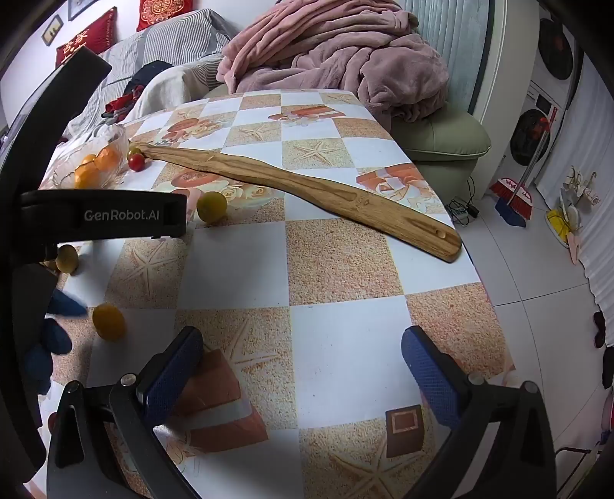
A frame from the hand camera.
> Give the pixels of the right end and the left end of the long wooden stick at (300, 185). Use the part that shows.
(460, 249) and (132, 148)
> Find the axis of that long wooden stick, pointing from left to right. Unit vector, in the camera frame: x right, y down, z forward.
[0.88, 0.37, -0.29]
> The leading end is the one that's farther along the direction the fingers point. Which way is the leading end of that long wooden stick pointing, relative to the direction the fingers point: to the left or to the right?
Left
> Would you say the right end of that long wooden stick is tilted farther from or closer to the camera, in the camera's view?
Closer
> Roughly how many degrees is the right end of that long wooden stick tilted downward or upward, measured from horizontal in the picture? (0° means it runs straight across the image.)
Down by 17°
